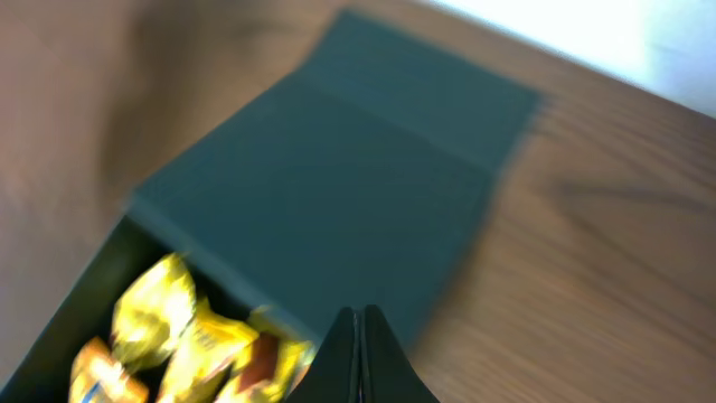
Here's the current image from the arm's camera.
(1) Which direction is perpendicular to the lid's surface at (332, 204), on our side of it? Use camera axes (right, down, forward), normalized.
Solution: [0.12, -0.56, -0.82]
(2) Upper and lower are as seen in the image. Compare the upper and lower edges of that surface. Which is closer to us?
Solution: The lower edge.
